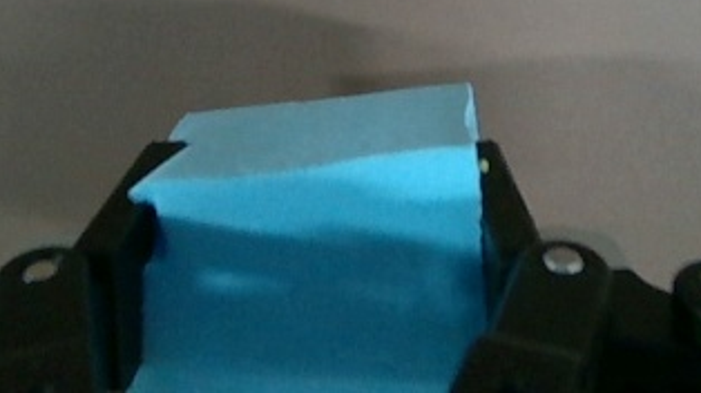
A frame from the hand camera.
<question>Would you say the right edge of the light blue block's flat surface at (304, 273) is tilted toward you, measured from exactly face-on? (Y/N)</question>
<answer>Y</answer>
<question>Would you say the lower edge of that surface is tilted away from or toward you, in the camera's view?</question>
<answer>Away</answer>
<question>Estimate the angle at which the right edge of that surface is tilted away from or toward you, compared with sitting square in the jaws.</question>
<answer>5 deg toward</answer>
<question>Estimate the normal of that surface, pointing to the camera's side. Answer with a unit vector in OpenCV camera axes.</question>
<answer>x=-0.11, y=0.38, z=-0.92</answer>
